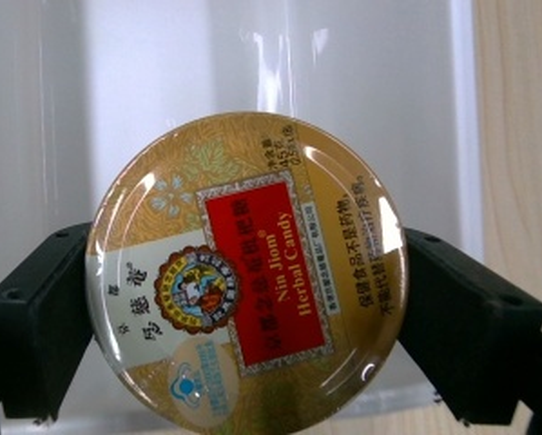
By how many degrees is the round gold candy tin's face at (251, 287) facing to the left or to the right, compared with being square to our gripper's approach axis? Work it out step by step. Normal (right, down, forward): (0.21, -0.04, -0.98)
Fingers: (-0.17, -0.29, 0.94)
Result: right by 2 deg
